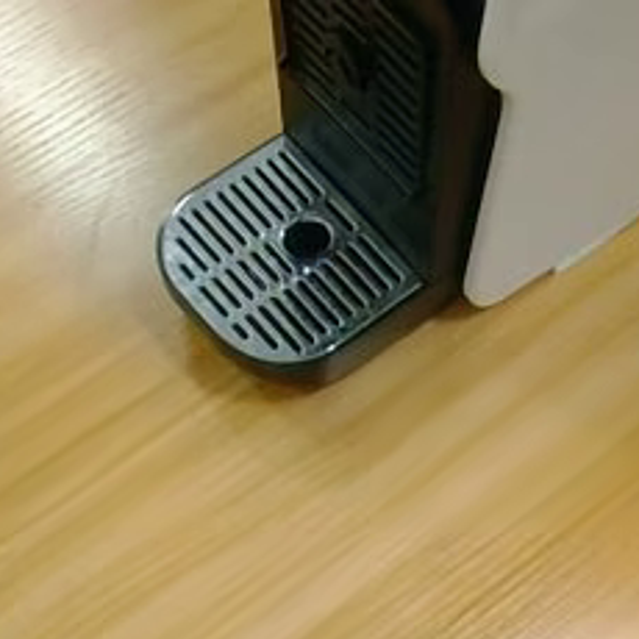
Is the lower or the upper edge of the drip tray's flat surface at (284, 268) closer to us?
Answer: lower
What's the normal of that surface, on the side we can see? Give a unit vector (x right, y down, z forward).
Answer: [0.01, -0.58, -0.82]
